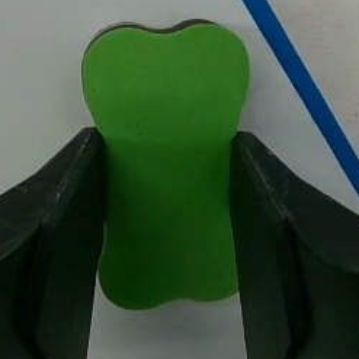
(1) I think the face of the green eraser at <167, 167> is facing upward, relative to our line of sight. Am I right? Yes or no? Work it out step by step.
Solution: Normal (right, down, forward): [0.07, 0.34, -0.94]
Result: no
